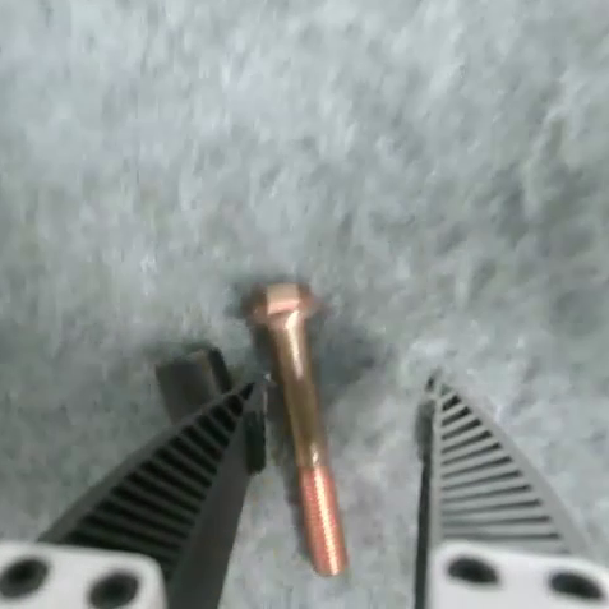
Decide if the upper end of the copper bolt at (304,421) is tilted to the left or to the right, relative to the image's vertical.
Left.
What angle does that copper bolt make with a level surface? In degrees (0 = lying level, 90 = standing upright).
7 degrees.
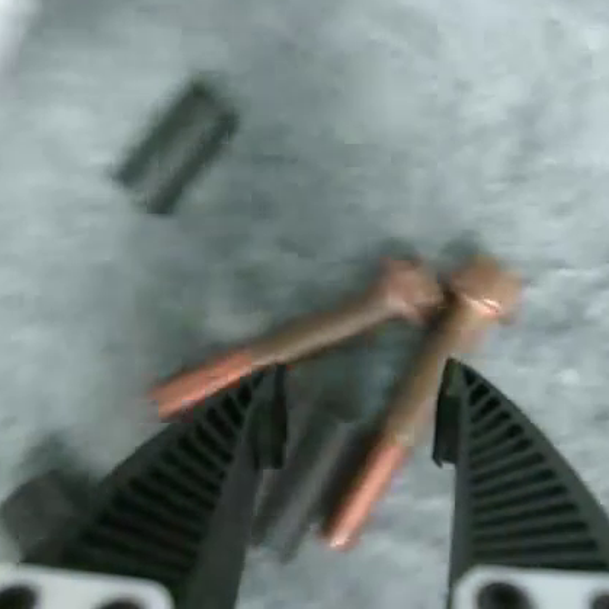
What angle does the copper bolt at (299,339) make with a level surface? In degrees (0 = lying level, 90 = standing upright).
5 degrees.
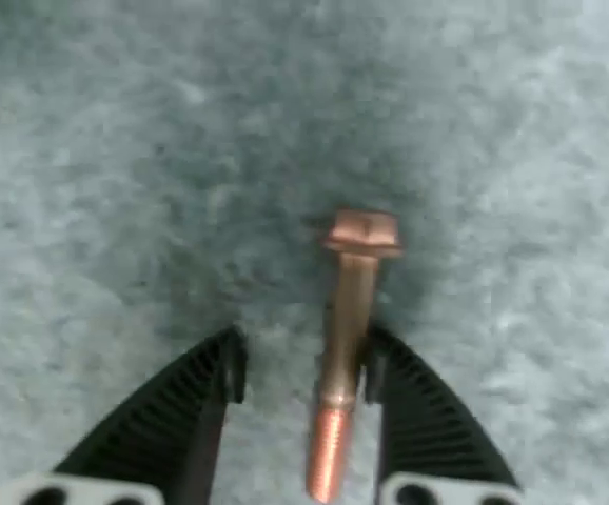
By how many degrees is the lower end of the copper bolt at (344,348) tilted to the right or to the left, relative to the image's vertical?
Left by 9 degrees.
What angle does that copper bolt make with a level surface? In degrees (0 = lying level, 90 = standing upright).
1 degree.
